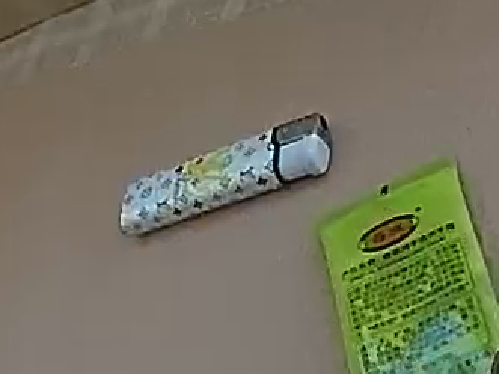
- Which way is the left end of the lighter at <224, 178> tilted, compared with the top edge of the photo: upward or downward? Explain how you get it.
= Ends: left <114, 218>; right <335, 142>
Result: downward
